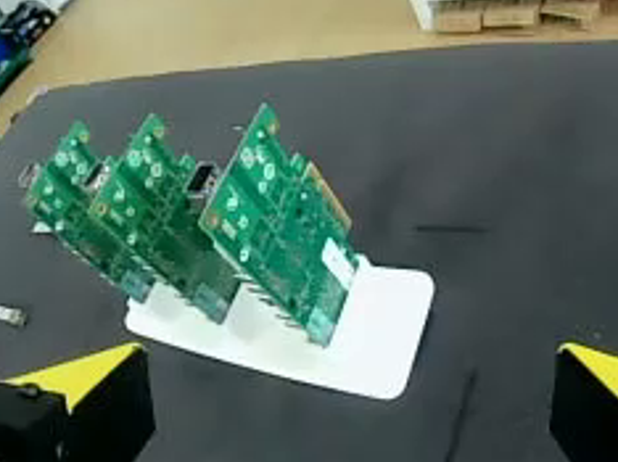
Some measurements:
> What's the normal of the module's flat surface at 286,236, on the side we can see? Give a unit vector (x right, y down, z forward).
x=0.83, y=0.10, z=-0.55
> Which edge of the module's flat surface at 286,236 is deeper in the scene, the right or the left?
The right edge.
